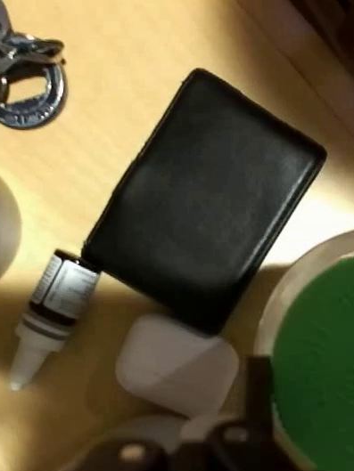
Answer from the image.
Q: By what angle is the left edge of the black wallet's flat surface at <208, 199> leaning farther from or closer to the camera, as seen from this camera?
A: Farther by 7°.
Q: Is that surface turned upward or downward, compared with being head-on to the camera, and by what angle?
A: Up by 7°.
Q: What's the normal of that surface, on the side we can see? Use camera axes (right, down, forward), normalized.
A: (-0.16, -0.07, -0.98)
